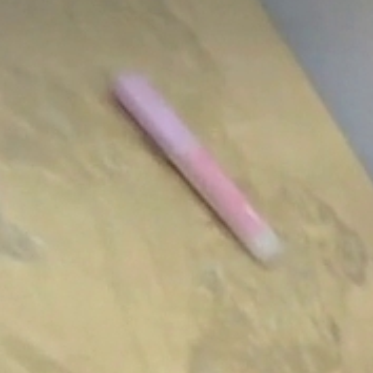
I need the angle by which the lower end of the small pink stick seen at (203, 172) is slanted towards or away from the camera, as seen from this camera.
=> away from the camera by 2 deg
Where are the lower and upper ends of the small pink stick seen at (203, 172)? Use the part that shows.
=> (275, 256) and (119, 76)
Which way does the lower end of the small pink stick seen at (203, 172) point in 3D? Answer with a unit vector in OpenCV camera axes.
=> x=0.62, y=0.78, z=0.04
